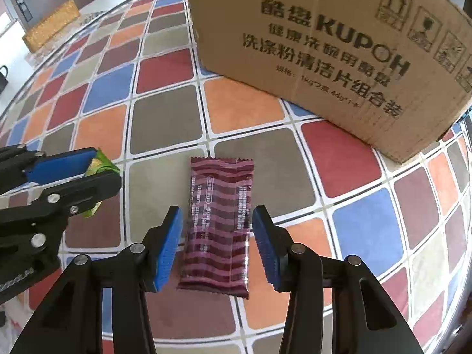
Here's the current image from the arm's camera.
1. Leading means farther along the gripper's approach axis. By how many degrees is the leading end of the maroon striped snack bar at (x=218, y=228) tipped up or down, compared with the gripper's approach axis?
48 degrees up
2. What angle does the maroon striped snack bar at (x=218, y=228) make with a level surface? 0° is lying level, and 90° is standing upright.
1 degree
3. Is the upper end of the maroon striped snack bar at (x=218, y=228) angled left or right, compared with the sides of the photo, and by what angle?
4 degrees right
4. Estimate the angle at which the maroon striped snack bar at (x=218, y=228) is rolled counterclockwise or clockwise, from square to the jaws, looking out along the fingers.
5 degrees clockwise
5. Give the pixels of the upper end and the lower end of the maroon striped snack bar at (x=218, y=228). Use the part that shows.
(x=222, y=158) and (x=213, y=297)
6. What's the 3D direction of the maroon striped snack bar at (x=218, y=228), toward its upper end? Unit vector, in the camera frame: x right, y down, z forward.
[0.02, -0.93, 0.36]
